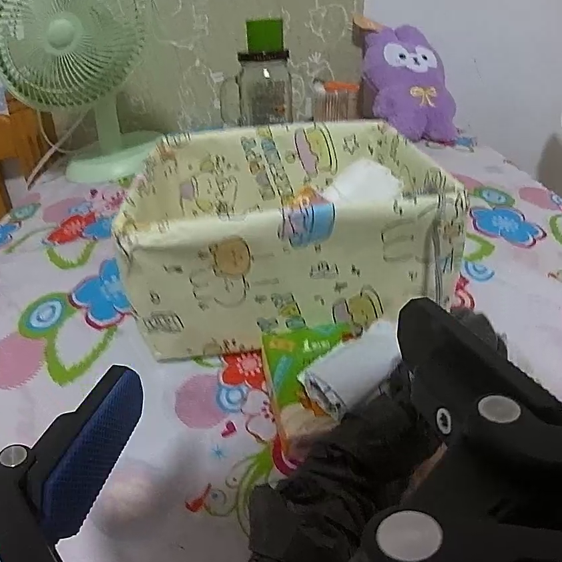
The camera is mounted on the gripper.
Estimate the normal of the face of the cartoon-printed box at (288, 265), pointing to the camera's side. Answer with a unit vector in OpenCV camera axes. x=0.16, y=0.61, z=-0.77
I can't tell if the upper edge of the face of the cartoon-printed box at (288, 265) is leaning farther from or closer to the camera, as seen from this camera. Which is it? Closer.
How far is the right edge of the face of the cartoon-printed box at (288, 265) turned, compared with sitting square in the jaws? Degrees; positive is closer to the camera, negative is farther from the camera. -12
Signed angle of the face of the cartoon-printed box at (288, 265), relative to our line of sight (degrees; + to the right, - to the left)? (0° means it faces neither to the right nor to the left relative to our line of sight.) 12
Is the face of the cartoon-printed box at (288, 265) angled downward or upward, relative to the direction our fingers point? Down.
